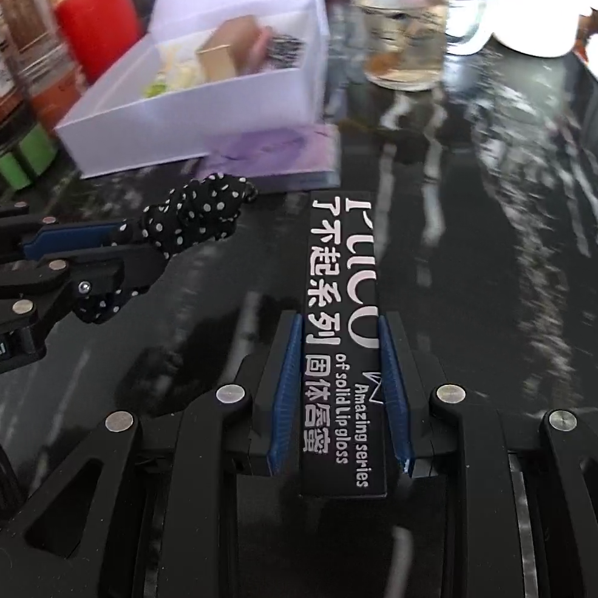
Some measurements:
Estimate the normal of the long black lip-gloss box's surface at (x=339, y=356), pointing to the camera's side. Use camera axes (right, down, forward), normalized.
[-0.11, -0.48, -0.87]

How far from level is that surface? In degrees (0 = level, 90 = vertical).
6°

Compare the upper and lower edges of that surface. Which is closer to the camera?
lower

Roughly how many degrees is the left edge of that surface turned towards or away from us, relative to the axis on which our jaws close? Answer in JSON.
{"direction": "away", "degrees": 1}

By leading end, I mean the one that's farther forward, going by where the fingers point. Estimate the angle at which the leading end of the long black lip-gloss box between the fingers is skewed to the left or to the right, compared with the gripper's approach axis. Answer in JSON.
{"direction": "none", "degrees": 0}

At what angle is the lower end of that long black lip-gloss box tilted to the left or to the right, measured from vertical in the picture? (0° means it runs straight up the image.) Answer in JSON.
{"direction": "none", "degrees": 0}

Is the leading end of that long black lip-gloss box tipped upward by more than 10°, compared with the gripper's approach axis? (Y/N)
Y

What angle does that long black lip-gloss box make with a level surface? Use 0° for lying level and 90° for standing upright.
2°

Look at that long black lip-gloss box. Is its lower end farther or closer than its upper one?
closer

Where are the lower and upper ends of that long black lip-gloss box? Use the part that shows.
(x=341, y=499) and (x=340, y=191)

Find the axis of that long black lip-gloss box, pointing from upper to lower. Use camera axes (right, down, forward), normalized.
[-0.06, 0.88, -0.48]

